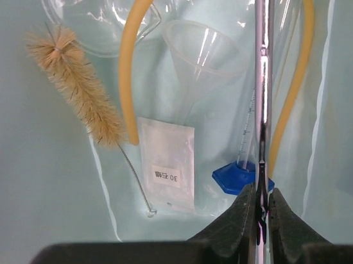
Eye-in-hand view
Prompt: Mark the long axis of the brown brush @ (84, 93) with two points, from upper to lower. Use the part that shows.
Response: (43, 29) and (117, 145)

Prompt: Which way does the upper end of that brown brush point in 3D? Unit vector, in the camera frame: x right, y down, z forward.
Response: x=-0.28, y=-0.74, z=-0.61

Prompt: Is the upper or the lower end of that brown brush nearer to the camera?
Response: upper

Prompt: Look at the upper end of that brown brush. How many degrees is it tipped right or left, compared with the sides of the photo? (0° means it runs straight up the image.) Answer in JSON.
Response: {"direction": "left", "degrees": 33}

